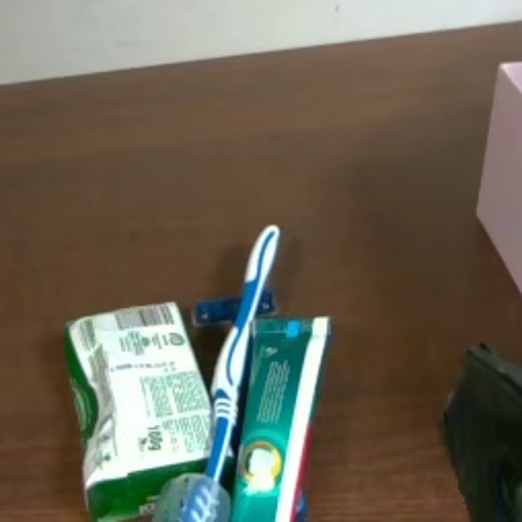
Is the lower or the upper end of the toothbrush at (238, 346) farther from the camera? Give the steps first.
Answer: Ends: upper (267, 224); lower (206, 478)
Axis, lower to upper (right, down, forward): x=0.15, y=-0.62, z=0.77
Result: The upper end
